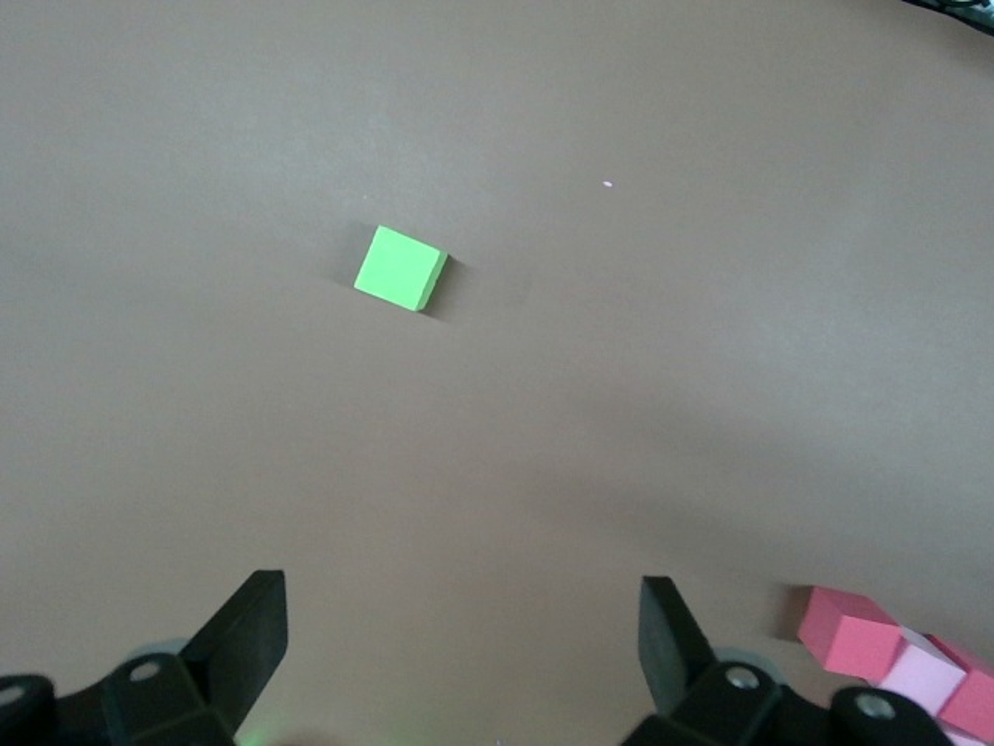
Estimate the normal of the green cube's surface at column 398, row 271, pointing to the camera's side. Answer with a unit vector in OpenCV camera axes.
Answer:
(-0.04, 0.15, -0.99)
